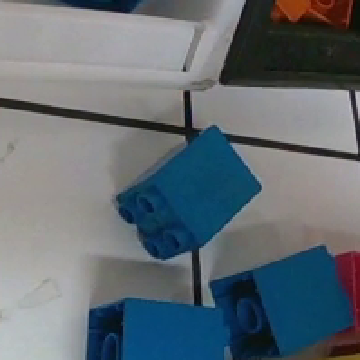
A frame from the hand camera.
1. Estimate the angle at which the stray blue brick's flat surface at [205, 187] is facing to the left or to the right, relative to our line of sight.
Right by 32 degrees
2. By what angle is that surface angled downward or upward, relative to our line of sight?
Up by 16 degrees
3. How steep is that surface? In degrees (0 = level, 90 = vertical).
1 degree
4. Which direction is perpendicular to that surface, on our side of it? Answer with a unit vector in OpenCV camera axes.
(0.48, -0.25, -0.84)
